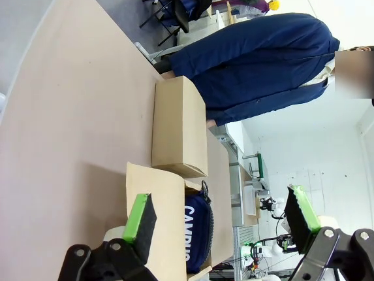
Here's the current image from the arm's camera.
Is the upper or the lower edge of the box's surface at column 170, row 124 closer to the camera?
lower

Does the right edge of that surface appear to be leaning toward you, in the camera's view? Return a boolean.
true

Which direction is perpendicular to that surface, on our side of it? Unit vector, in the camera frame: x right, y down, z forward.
(-0.41, -0.29, -0.86)

